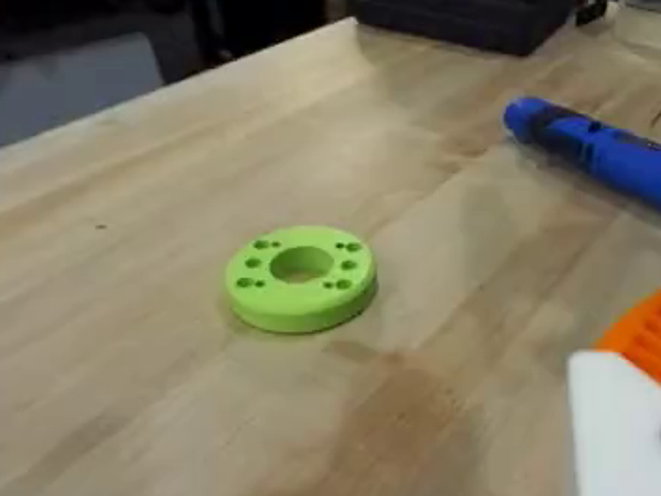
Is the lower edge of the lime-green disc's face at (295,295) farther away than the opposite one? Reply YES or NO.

NO

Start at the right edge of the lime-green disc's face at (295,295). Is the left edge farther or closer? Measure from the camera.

farther

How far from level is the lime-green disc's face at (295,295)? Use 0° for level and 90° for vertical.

1°

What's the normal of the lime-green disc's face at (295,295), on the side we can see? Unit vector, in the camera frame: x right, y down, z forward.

[-0.11, -0.80, -0.59]

